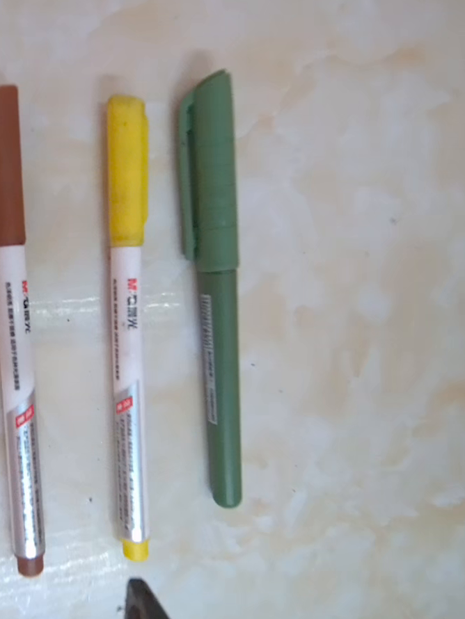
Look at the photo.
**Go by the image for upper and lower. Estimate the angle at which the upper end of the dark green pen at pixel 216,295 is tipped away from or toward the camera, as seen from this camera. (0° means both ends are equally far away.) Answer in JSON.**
{"direction": "toward", "degrees": 9}

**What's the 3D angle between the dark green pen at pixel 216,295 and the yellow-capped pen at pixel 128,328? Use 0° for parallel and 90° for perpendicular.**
6°

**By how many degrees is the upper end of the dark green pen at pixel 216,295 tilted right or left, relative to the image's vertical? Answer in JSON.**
{"direction": "left", "degrees": 4}

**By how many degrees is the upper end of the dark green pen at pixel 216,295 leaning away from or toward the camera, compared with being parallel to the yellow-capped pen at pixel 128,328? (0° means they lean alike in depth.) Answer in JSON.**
{"direction": "toward", "degrees": 4}

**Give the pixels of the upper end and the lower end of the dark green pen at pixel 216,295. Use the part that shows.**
202,75 and 229,507

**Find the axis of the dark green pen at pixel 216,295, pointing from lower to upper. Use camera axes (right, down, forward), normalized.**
x=-0.06, y=-0.98, z=-0.16

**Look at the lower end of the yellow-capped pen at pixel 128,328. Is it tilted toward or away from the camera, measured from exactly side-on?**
away

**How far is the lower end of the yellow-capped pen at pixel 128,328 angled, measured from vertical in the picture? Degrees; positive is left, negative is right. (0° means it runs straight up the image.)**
-1

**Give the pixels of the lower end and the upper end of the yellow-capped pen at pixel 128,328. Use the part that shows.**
130,561 and 125,94

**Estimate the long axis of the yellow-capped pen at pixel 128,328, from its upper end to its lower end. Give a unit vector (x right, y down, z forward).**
x=-0.01, y=1.00, z=0.10

